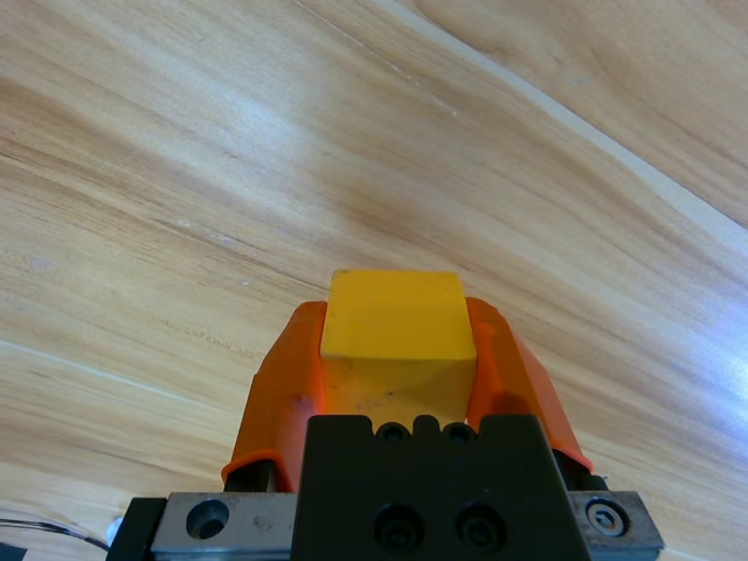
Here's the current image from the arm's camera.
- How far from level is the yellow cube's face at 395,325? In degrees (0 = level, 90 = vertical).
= 78 degrees
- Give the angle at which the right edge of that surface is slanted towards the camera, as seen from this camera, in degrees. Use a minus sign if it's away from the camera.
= 0
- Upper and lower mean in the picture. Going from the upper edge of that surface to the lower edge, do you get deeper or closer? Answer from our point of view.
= Closer
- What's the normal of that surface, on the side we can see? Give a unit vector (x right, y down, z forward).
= [-0.03, -0.75, -0.66]
